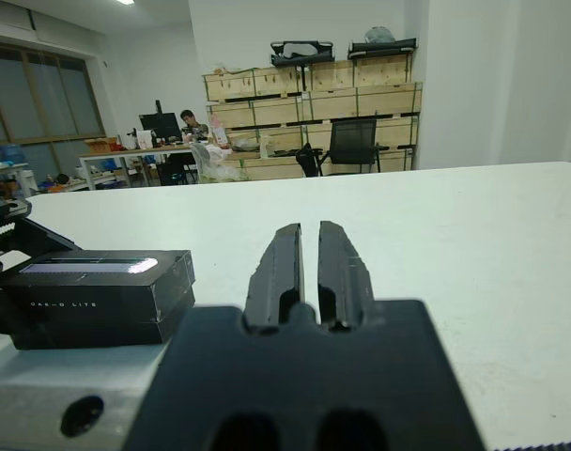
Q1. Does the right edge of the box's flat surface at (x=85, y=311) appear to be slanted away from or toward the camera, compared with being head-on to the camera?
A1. toward the camera

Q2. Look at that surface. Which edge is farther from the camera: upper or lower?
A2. the lower edge

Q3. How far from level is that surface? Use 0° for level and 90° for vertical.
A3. 89°

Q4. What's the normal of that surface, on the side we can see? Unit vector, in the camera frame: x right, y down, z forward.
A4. x=-0.10, y=0.31, z=-0.94

